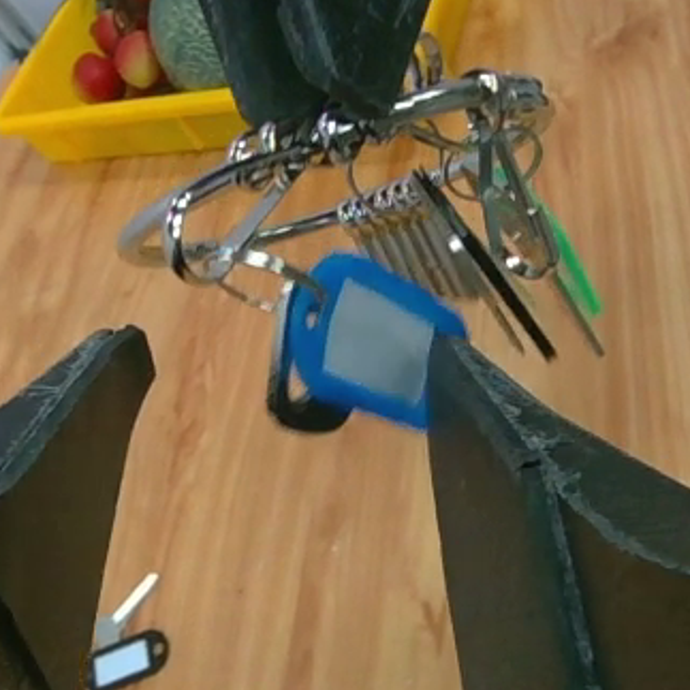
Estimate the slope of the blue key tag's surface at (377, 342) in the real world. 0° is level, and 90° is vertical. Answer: 74 degrees
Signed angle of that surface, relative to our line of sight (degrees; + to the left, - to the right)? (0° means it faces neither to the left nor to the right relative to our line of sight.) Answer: -39
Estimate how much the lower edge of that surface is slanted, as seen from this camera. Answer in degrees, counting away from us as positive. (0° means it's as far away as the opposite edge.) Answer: 13
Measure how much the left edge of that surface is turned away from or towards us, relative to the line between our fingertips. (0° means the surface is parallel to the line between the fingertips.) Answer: towards by 32 degrees
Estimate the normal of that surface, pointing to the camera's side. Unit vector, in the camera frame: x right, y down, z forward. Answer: [0.60, 0.17, -0.78]
